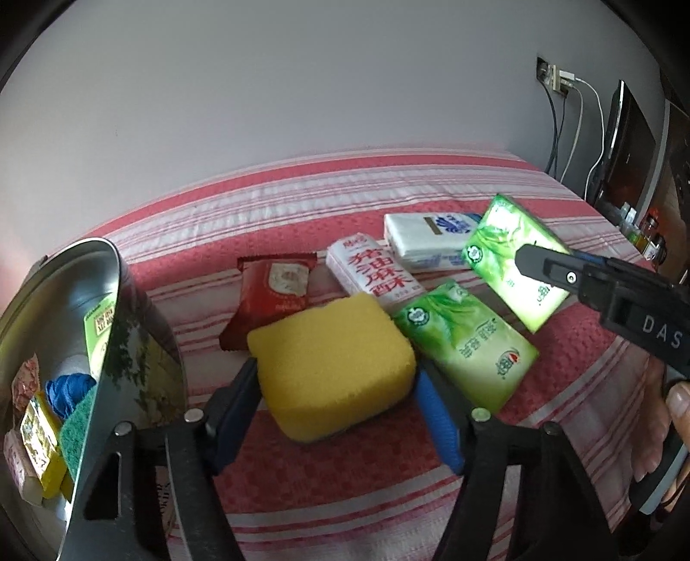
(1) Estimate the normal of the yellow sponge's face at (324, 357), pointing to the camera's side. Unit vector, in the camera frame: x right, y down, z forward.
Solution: (-0.05, -0.78, -0.62)
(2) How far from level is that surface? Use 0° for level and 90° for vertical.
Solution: 6 deg.
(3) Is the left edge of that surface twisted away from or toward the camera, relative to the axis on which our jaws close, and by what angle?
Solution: Away from the camera by 5 deg.
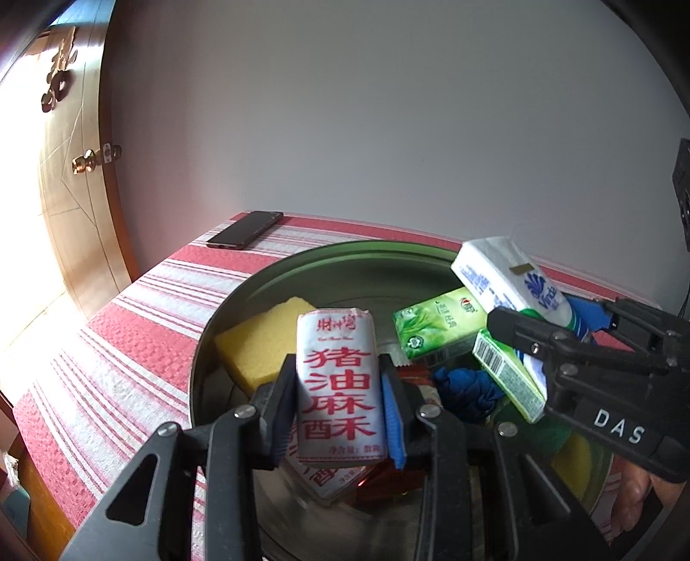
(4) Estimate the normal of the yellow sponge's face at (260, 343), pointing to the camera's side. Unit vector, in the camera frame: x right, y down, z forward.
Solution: (0.04, -0.87, -0.50)
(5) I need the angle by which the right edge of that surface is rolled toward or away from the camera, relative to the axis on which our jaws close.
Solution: Away from the camera by 1 deg.
